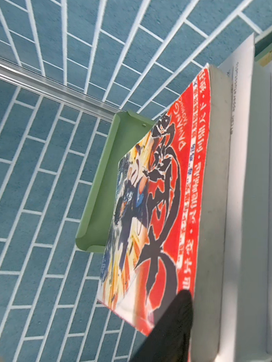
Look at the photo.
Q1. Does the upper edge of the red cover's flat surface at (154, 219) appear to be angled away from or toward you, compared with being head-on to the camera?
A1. away

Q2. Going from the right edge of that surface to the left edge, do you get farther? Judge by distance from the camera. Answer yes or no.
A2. yes

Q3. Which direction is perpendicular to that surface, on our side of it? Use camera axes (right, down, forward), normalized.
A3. x=-0.95, y=-0.21, z=-0.23

